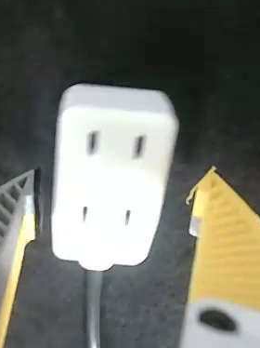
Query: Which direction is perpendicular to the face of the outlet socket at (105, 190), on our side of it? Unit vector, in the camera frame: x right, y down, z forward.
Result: [0.03, 0.53, -0.84]
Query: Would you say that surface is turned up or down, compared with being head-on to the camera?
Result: Down.
